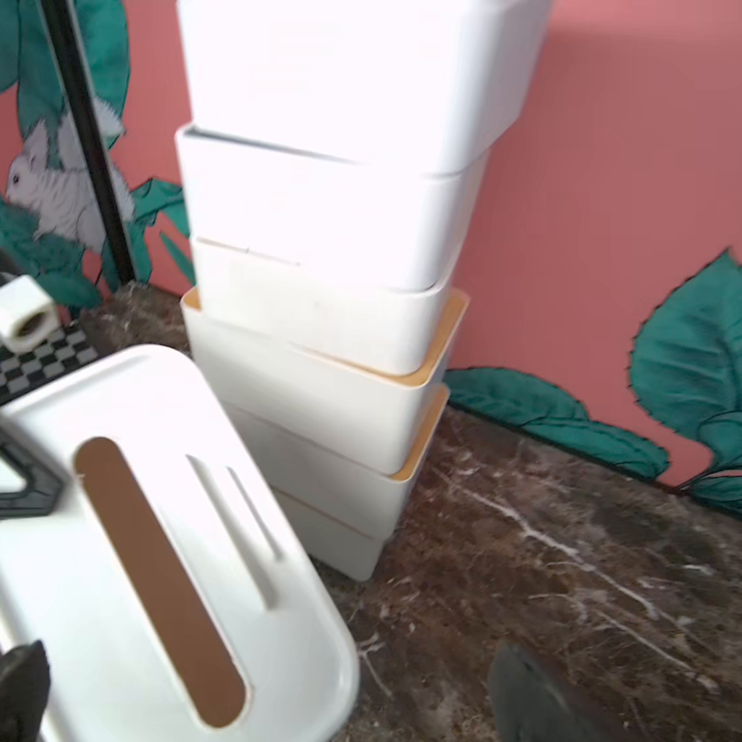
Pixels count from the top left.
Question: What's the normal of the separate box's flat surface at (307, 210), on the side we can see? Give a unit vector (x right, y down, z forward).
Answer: x=-0.35, y=0.58, z=-0.74

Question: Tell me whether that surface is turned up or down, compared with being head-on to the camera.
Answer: Down.

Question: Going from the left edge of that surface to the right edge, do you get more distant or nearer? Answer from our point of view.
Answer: Nearer.

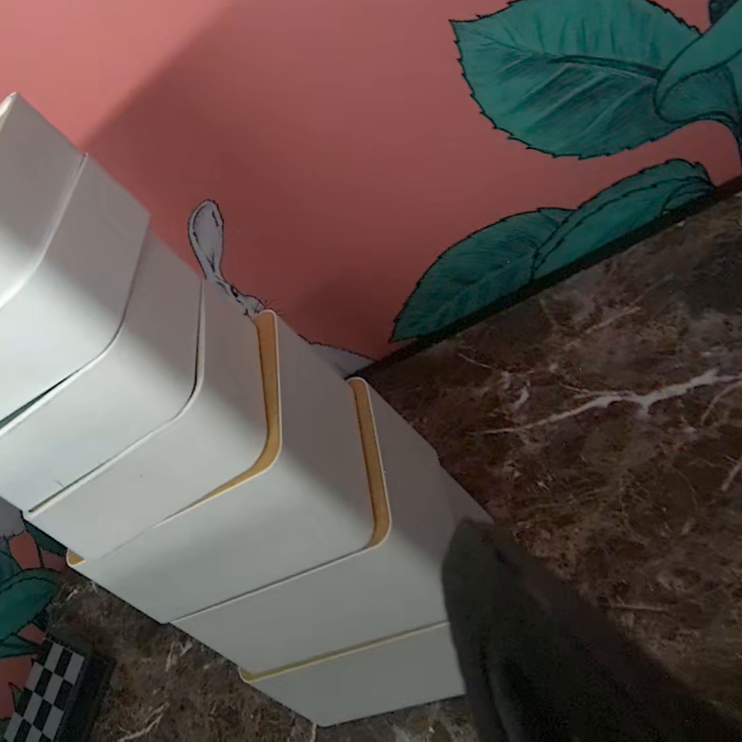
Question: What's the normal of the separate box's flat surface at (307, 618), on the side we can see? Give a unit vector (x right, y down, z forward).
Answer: x=0.11, y=0.73, z=-0.68

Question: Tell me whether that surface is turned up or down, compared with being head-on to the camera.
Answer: Down.

